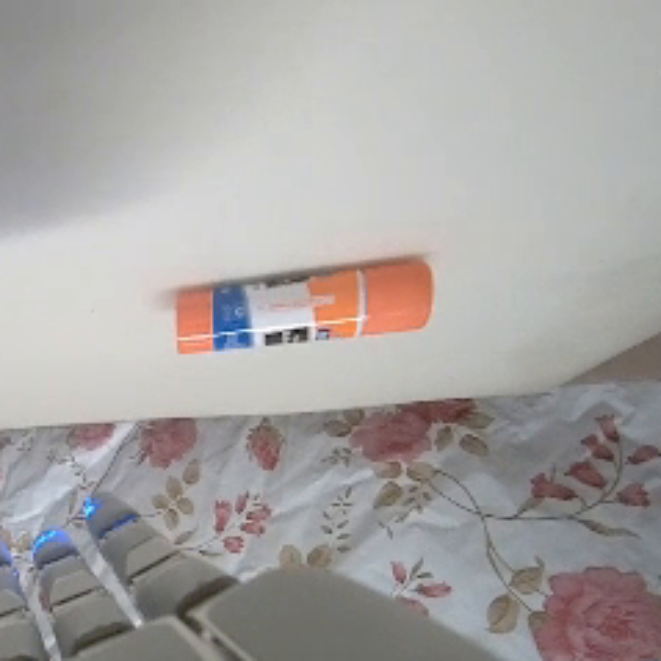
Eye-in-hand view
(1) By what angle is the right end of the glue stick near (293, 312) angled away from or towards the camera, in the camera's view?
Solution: away by 5 degrees
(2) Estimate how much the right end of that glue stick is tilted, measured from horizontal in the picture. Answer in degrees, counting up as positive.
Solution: 7
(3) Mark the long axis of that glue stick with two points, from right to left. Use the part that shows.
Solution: (430, 294) and (177, 326)
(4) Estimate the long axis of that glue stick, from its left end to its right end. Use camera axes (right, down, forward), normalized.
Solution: [0.99, -0.05, 0.14]
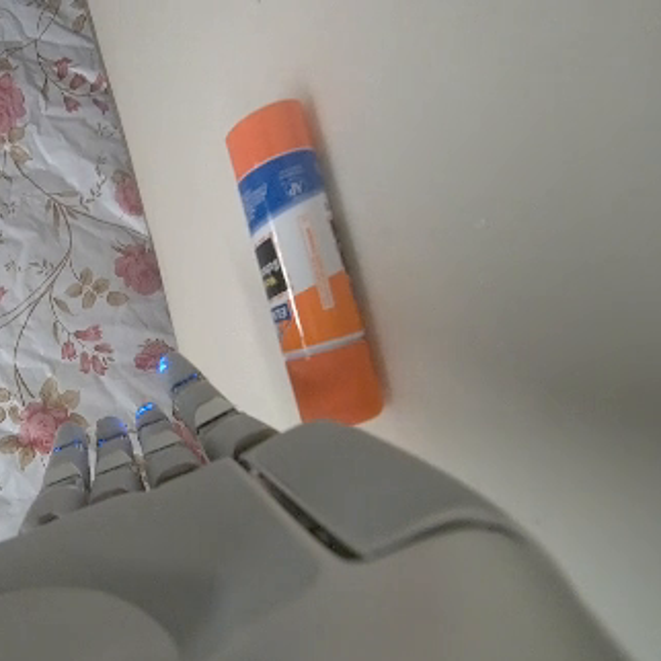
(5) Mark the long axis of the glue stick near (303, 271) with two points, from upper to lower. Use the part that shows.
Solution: (262, 109) and (343, 426)
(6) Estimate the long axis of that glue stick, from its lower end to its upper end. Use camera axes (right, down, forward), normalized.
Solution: [-0.26, -0.96, -0.05]
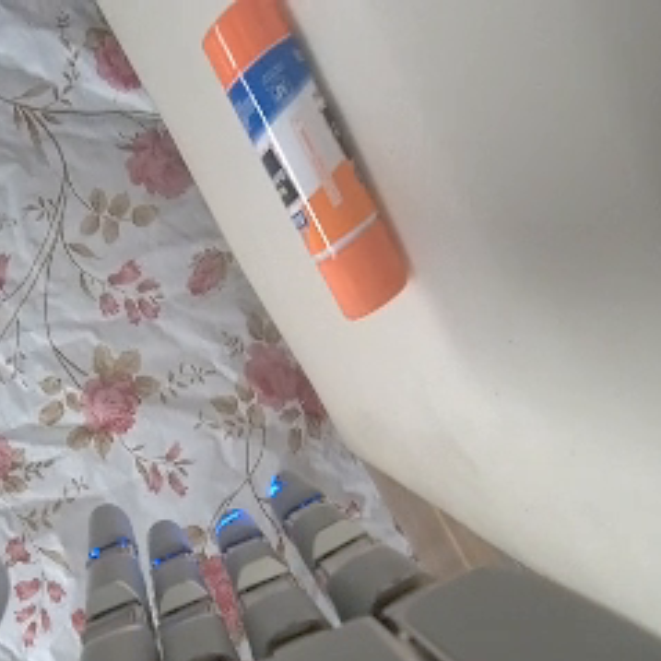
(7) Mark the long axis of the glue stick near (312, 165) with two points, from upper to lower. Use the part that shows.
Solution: (233, 4) and (380, 306)
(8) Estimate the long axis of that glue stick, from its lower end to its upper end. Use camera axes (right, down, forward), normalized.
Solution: [-0.50, -0.85, -0.18]
